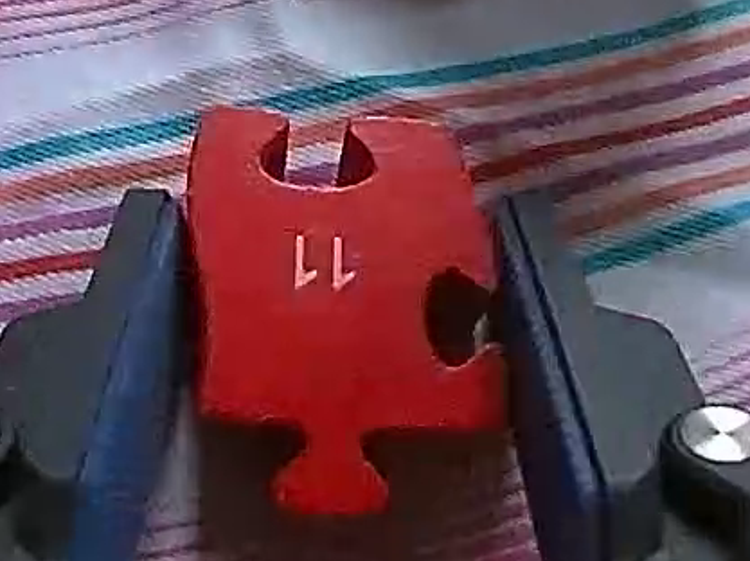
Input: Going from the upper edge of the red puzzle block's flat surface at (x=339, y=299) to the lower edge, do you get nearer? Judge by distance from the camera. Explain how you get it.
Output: Normal (right, down, forward): x=0.09, y=-0.42, z=-0.90
Result: yes
